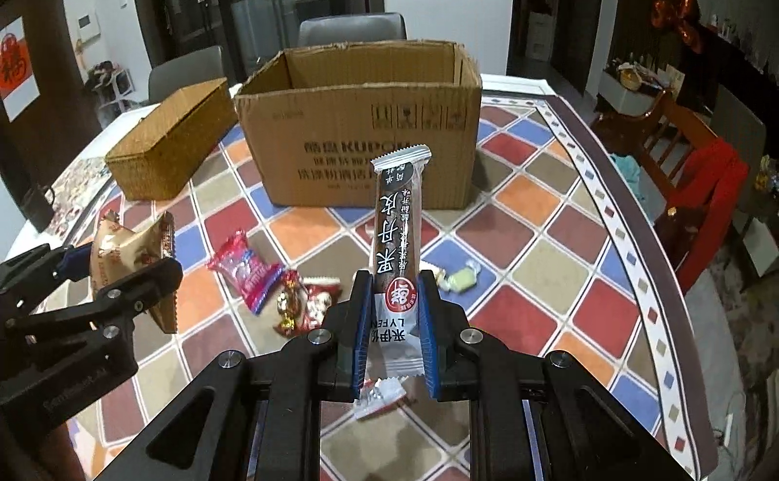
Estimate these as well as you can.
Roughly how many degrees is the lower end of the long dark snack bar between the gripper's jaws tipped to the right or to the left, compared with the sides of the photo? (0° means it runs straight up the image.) 0°
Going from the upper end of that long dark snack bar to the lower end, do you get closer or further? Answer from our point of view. Closer
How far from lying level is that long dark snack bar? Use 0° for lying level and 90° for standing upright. 13°
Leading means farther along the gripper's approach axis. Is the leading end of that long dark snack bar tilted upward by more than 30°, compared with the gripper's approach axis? Yes
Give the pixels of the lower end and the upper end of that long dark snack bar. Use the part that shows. column 396, row 379 and column 396, row 144
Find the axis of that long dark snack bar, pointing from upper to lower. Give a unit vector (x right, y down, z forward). [-0.01, 0.91, -0.42]
